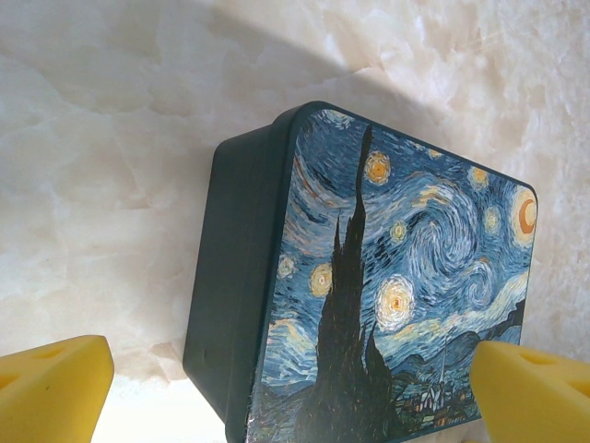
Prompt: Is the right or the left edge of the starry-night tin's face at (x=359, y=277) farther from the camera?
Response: right

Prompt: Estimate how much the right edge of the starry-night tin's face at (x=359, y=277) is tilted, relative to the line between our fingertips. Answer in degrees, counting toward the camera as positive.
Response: -33

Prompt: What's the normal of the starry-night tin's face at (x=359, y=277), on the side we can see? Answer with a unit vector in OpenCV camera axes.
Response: x=0.55, y=0.06, z=-0.84

